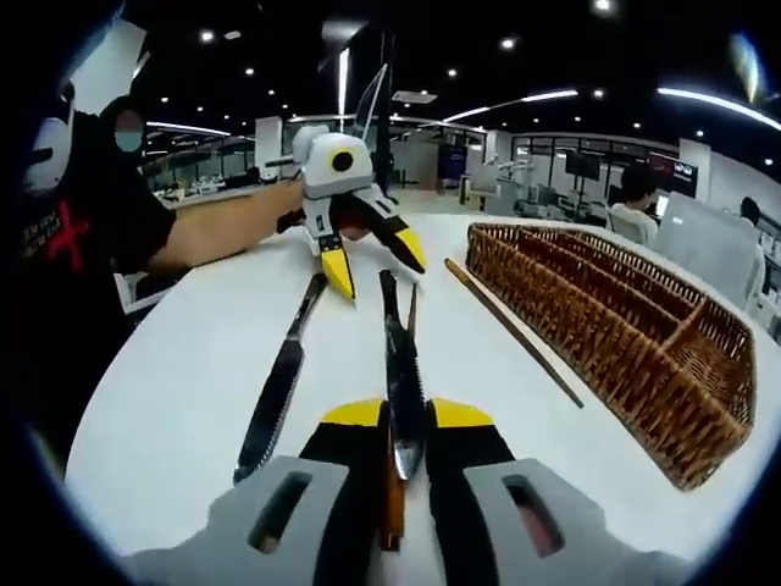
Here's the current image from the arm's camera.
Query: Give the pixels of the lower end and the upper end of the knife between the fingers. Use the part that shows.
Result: (417, 478) and (387, 270)
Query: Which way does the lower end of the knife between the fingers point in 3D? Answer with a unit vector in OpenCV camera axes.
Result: (0.06, 0.46, -0.89)
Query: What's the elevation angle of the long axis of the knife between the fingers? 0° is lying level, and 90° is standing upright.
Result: 1 deg
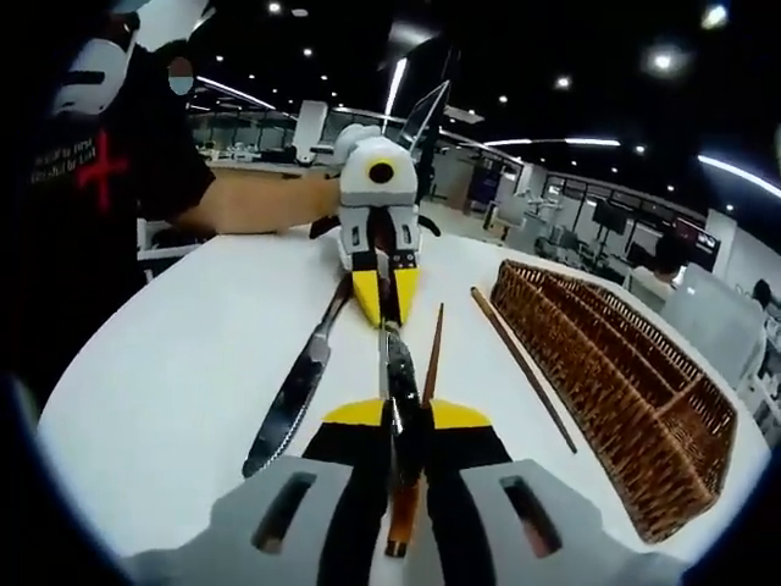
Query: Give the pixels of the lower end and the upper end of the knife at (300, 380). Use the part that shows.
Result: (256, 483) and (353, 276)
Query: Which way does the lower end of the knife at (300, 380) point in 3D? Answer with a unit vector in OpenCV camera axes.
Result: (-0.09, 0.45, -0.89)
